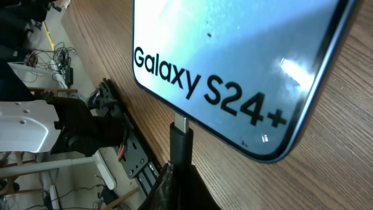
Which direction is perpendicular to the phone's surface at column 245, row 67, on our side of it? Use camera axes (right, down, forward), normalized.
x=-0.72, y=0.15, z=-0.68
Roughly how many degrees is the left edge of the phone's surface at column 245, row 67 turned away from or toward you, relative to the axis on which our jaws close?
46 degrees away from me.
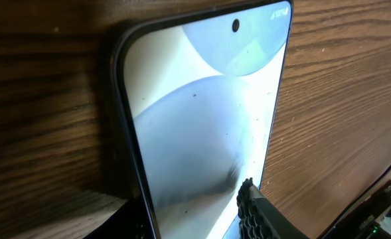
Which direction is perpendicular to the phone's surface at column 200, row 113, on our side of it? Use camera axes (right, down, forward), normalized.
x=0.57, y=0.39, z=-0.72
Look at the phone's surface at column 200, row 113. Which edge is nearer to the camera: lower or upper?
The upper edge.
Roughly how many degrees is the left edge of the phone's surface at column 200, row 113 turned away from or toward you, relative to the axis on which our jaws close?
33 degrees toward me.
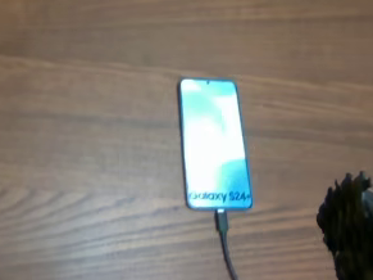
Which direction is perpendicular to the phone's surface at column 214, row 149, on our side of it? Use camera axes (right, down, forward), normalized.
x=0.27, y=-0.28, z=-0.92
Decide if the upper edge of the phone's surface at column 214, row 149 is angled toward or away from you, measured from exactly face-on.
Away from me.
